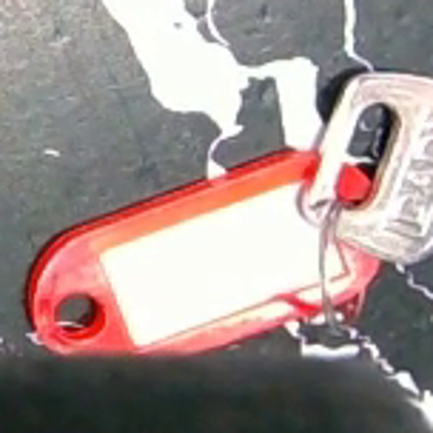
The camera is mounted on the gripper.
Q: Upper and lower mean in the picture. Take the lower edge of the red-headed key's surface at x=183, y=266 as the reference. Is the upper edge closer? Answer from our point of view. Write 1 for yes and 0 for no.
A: 1
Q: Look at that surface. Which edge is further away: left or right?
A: The right edge.
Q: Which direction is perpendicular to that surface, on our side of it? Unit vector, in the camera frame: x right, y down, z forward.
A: (0.37, 0.25, -0.90)
